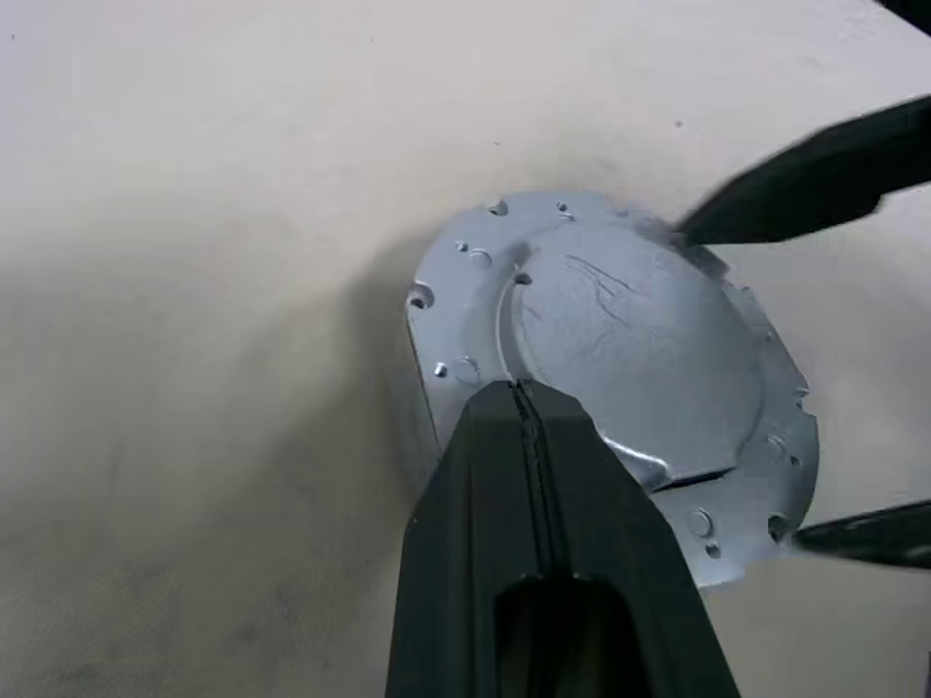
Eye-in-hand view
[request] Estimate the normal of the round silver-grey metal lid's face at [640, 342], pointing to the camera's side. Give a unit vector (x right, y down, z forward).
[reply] [0.23, -0.53, -0.82]
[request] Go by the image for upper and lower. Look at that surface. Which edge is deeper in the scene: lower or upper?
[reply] upper
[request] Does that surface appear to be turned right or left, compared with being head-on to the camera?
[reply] right
